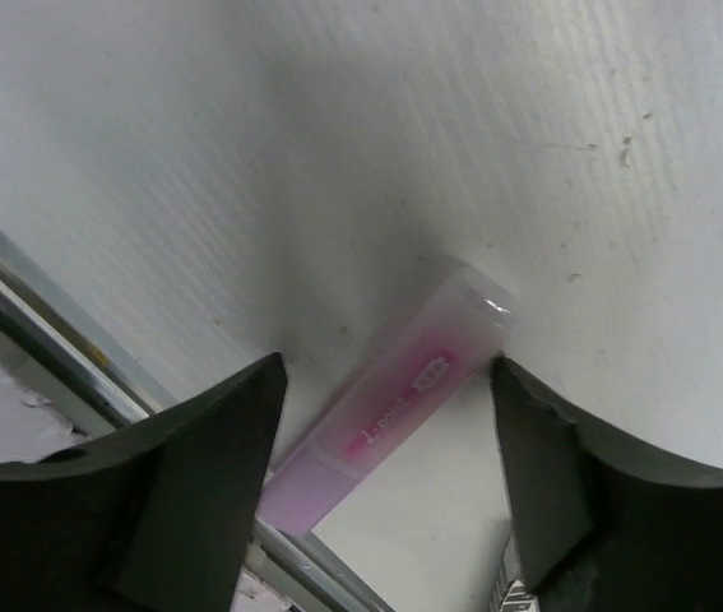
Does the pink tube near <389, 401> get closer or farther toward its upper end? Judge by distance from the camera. closer
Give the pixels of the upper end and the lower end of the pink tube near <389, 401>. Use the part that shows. <498, 286> and <269, 526>
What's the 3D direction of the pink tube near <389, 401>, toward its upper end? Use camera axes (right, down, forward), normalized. [0.61, -0.71, -0.35]
